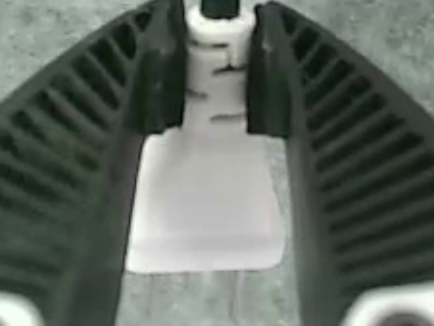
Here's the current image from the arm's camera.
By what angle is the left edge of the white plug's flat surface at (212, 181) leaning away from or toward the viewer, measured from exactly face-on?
2 degrees toward

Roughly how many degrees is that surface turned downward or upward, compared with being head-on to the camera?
37 degrees down

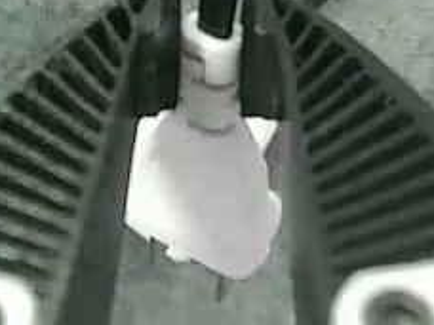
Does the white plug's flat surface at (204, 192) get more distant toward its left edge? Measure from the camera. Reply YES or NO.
YES

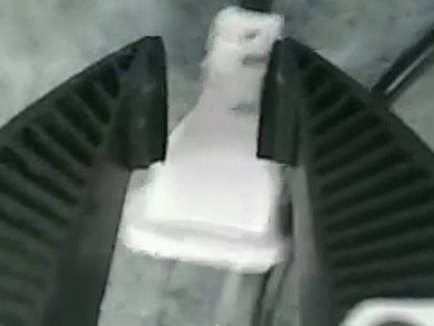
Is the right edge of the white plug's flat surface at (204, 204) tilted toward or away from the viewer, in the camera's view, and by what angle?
7 degrees toward

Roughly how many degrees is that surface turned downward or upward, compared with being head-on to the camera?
25 degrees down

